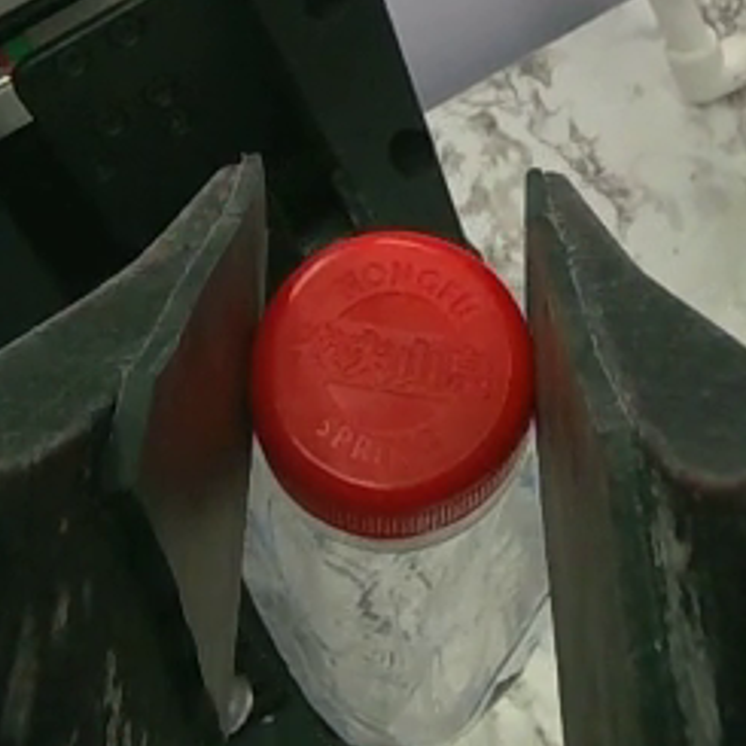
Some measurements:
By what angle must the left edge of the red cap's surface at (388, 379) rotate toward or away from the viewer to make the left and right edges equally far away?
Turn it 5 degrees toward the viewer
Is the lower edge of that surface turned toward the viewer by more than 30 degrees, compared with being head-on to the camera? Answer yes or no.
No
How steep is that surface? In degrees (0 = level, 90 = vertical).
26 degrees
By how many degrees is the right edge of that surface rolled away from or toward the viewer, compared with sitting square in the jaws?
1 degree toward
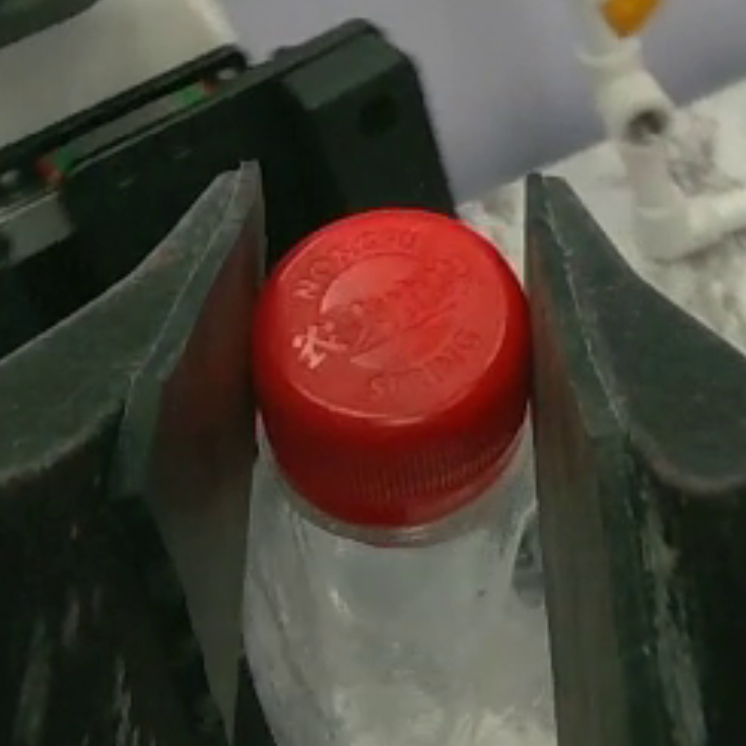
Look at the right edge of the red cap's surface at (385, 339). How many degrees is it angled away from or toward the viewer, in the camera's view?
15 degrees toward
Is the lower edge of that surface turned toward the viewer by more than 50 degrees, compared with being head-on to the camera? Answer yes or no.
No
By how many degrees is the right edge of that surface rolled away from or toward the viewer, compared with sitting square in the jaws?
9 degrees toward
